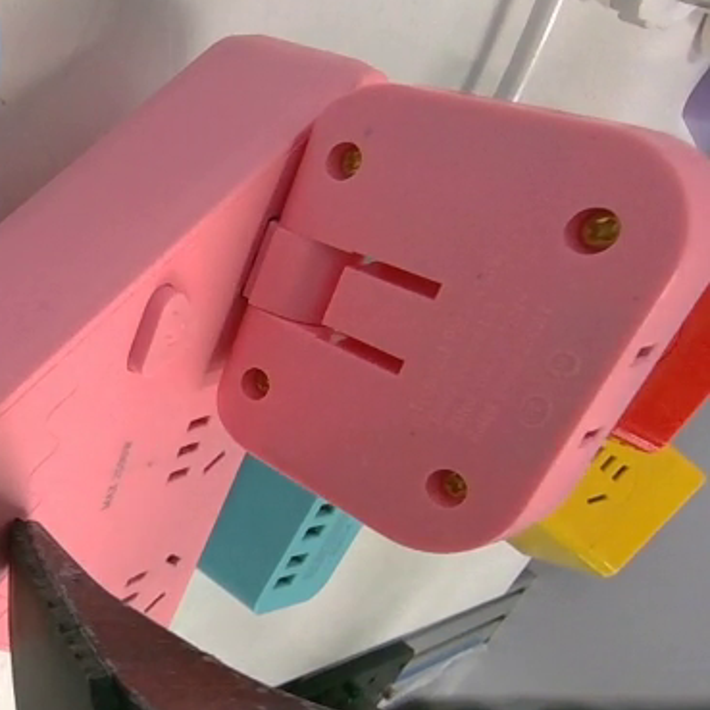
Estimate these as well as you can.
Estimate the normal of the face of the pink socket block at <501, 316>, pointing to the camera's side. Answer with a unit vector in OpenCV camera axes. x=-0.45, y=0.18, z=-0.88
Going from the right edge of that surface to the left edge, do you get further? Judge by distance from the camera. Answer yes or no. yes
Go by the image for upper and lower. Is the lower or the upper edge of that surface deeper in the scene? lower
